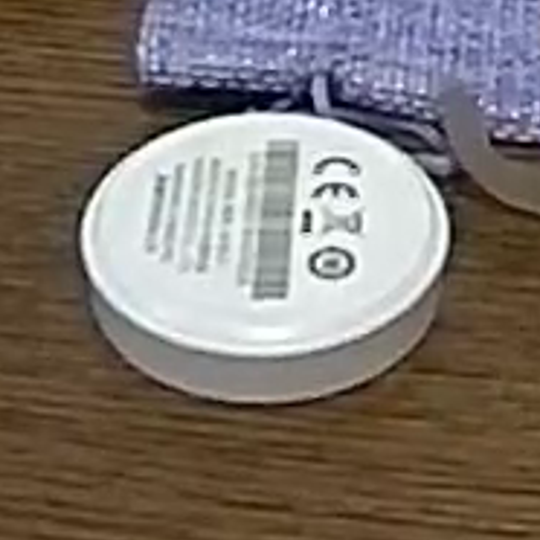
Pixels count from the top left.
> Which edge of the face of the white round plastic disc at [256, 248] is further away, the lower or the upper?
Upper
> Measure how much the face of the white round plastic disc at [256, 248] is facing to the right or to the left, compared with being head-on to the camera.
4° left
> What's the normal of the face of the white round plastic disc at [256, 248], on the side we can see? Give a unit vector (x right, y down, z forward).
x=-0.05, y=-0.72, z=-0.70
